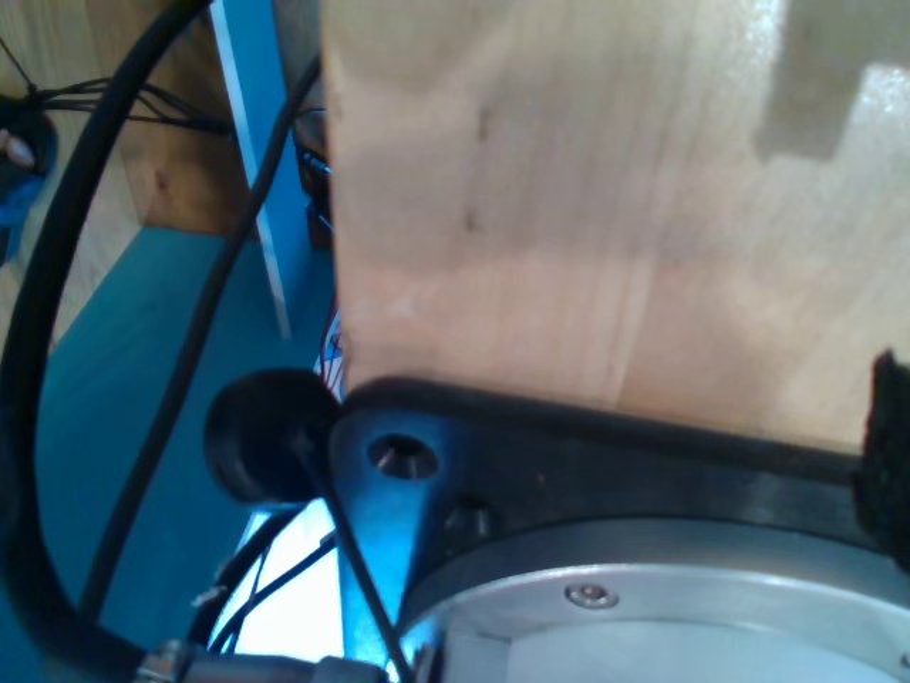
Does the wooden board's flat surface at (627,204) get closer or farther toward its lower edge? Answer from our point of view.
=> farther
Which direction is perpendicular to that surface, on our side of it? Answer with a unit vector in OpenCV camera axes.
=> [-0.17, 0.68, -0.71]
